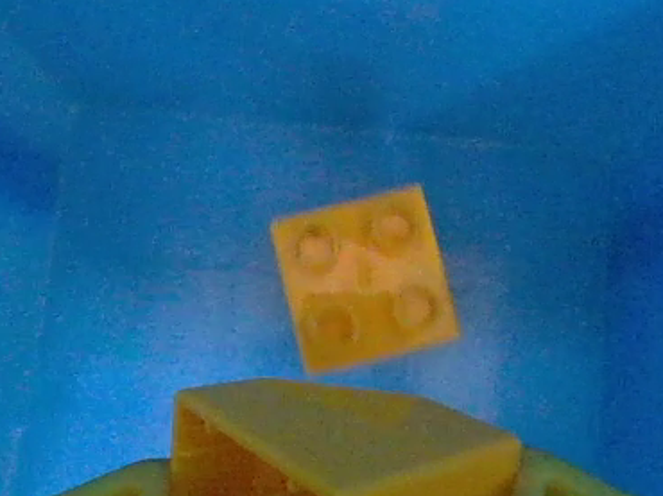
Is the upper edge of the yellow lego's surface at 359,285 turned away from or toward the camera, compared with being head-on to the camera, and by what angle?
Away from the camera by 3 deg

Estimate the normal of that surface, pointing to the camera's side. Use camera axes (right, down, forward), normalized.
x=-0.01, y=-0.10, z=-0.99

